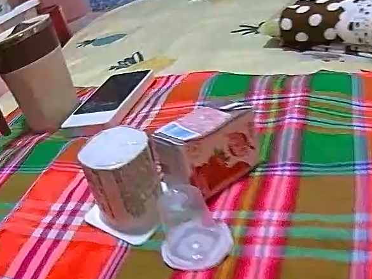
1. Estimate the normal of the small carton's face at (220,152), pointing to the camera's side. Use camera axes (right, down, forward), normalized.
[0.59, 0.22, -0.78]
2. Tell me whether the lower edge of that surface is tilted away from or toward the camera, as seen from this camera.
away
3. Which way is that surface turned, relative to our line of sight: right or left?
right
